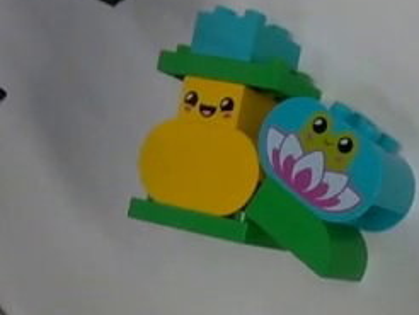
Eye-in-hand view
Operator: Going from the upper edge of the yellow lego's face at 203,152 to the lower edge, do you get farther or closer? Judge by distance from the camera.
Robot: Closer.
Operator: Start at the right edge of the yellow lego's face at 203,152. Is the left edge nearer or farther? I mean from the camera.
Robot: Farther.
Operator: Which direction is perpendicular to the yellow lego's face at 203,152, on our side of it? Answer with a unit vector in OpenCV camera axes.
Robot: (-0.64, -0.22, -0.74)
